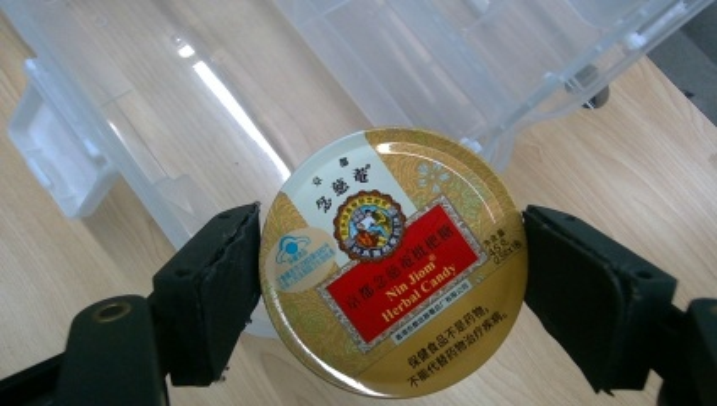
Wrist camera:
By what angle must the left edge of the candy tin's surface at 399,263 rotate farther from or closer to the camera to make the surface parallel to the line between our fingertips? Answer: Turn it farther from the camera by 3°
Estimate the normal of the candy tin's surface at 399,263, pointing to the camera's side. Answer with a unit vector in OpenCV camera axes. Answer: x=0.06, y=-0.04, z=-1.00
